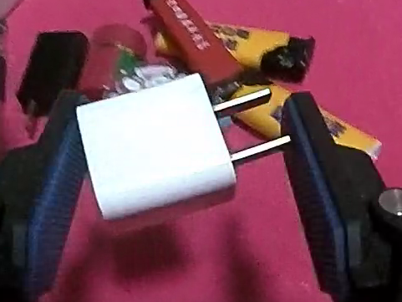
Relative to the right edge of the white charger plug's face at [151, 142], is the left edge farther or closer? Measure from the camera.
Farther.

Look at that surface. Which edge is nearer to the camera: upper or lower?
The lower edge.

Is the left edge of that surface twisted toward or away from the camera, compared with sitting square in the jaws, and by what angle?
7 degrees away from the camera.

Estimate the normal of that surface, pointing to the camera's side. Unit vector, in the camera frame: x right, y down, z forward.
[-0.08, -0.35, -0.93]

